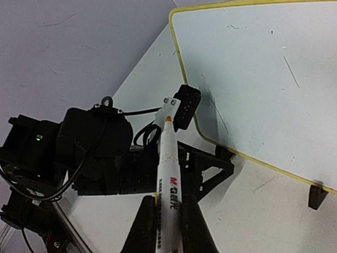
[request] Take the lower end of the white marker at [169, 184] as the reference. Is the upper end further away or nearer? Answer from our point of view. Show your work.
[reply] Ends: upper [169, 116]; lower [169, 252]
Axis, lower to upper (right, down, forward): [0.00, -0.58, 0.82]
Result: Further away
